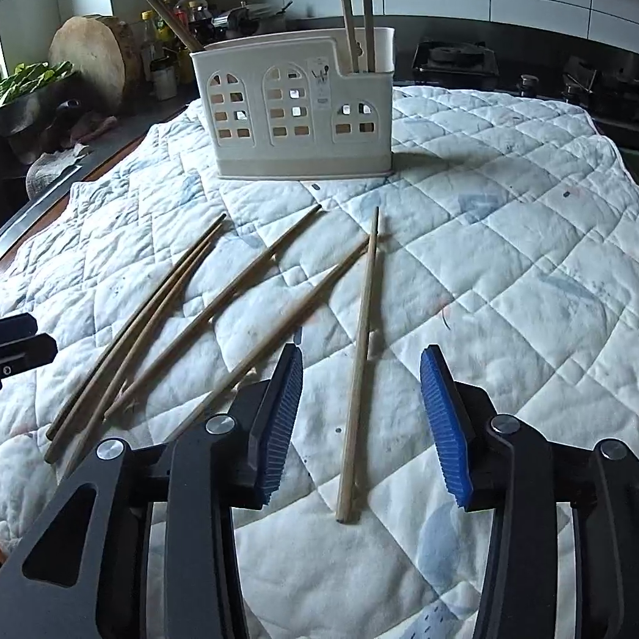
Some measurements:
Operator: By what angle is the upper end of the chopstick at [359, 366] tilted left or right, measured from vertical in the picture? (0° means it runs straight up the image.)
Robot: right by 6°
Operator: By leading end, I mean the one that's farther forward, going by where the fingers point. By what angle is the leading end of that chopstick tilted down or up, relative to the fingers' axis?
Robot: up by 27°
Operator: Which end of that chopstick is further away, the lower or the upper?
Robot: the upper end
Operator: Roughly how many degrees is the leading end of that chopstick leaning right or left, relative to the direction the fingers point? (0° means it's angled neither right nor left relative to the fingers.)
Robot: right by 6°
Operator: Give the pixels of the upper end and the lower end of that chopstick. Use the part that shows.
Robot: [375, 207] and [341, 522]
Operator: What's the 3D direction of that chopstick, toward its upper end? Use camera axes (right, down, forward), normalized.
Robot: (0.16, -0.77, 0.62)
